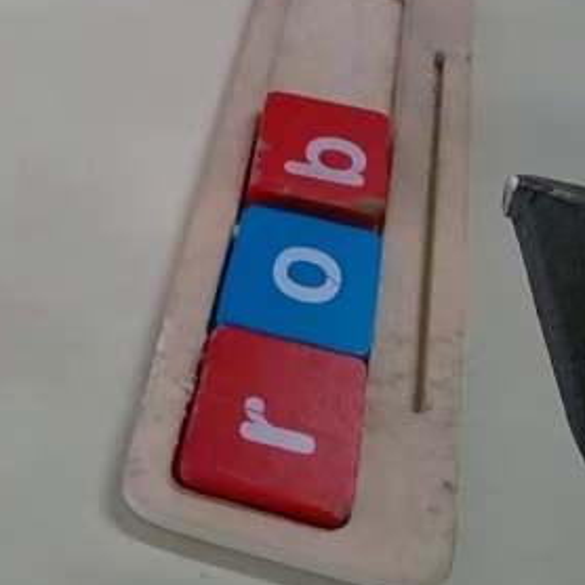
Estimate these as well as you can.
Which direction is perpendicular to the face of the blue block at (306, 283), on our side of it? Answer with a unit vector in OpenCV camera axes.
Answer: [0.14, -0.54, -0.83]
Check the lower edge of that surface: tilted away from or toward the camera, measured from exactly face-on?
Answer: Toward.
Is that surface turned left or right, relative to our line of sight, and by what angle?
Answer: Right by 10 degrees.
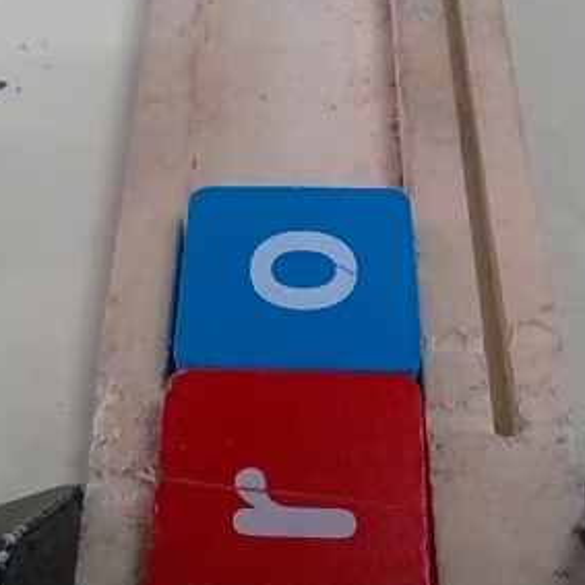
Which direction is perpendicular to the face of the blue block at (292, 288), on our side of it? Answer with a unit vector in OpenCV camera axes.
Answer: [-0.03, -0.63, -0.77]
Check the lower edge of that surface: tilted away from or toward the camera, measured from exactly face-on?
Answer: Toward.
